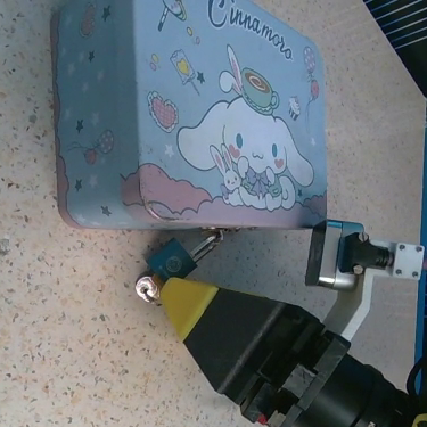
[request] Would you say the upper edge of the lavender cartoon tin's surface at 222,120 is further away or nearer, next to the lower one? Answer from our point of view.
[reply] Further away
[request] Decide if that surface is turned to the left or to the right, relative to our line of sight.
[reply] Right
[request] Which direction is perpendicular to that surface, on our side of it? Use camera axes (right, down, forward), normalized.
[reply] (0.75, -0.10, -0.65)
